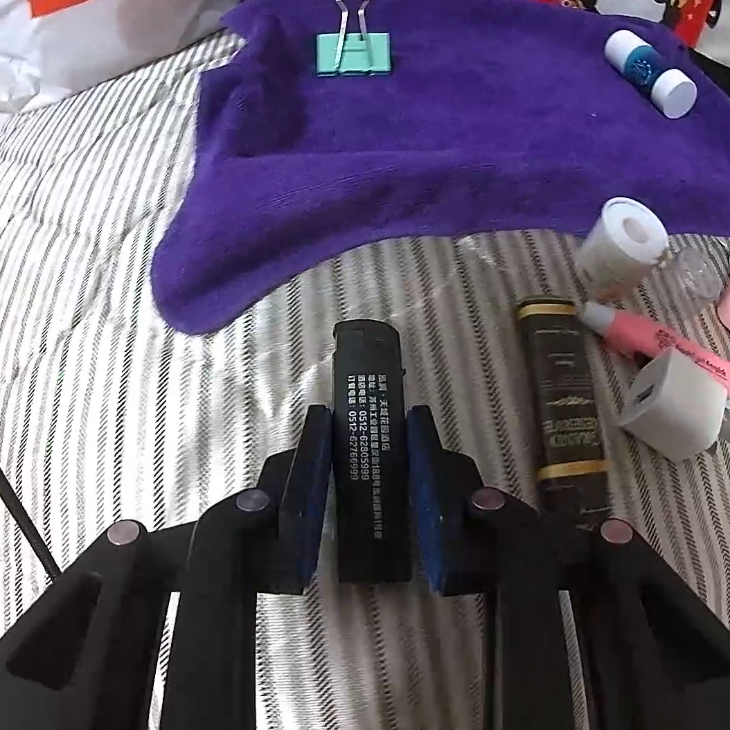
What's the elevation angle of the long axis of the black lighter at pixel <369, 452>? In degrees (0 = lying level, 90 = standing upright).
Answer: 0 deg
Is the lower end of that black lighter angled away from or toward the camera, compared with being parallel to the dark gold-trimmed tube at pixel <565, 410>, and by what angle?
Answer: Away from the camera by 1 deg
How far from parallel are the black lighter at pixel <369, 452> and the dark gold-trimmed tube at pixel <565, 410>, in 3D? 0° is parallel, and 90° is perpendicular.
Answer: 3 deg
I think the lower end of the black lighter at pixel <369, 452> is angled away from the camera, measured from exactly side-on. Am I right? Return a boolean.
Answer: False
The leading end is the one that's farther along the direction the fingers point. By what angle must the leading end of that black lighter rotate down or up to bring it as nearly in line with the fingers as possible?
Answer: Turn it down by 44 deg
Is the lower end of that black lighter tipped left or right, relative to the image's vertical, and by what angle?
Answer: Right by 3 deg
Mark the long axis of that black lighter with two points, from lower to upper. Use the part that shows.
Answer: <375, 584> and <364, 319>
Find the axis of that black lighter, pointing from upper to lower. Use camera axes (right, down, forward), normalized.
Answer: (0.04, 0.92, -0.39)
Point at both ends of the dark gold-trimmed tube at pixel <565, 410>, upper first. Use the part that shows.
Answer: <543, 294> and <578, 527>
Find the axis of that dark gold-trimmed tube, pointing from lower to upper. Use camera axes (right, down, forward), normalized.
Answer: (0.02, -0.92, 0.40)
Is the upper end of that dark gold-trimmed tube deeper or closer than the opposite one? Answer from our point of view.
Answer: Deeper
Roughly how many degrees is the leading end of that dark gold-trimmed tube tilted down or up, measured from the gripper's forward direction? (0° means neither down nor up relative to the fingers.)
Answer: Up by 44 deg
